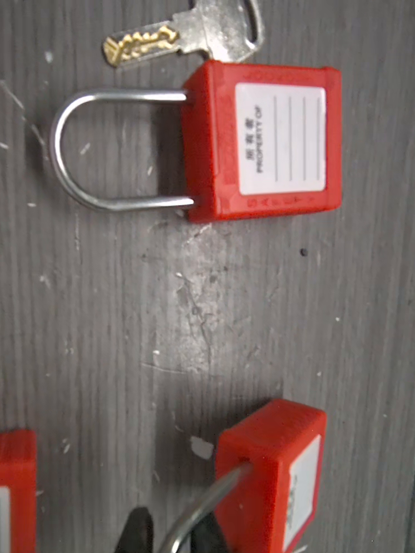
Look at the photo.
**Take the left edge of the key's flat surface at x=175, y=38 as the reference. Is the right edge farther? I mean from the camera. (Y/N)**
Y

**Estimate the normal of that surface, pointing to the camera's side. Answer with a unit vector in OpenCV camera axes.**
x=0.43, y=0.11, z=-0.90

